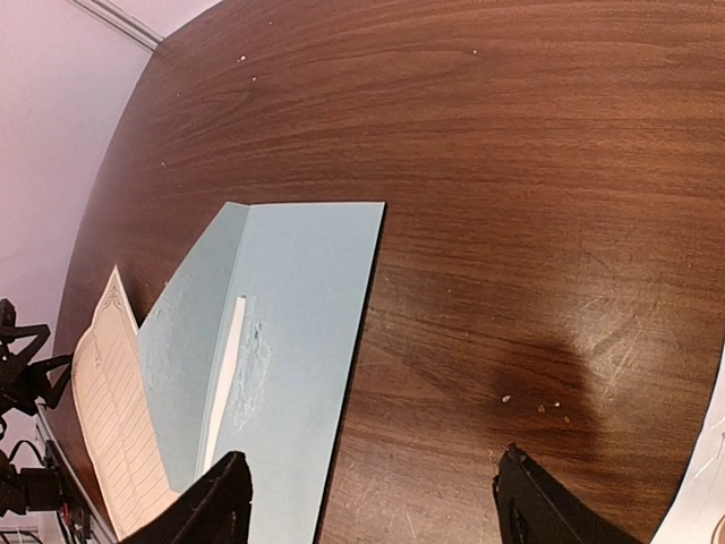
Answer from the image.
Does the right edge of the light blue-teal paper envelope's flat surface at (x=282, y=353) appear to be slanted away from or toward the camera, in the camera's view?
Toward.
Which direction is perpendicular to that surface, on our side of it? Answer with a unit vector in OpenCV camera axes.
(-0.50, -0.24, -0.83)
